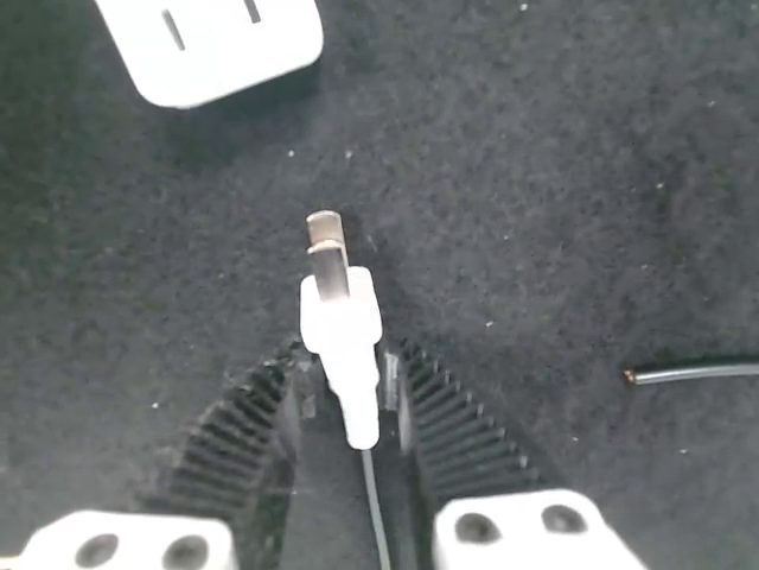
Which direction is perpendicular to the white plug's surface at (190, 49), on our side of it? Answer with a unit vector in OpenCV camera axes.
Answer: [0.09, 0.56, -0.82]
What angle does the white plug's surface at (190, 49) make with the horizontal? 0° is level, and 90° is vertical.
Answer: 14 degrees
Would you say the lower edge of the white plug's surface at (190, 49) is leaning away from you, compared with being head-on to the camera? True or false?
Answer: True
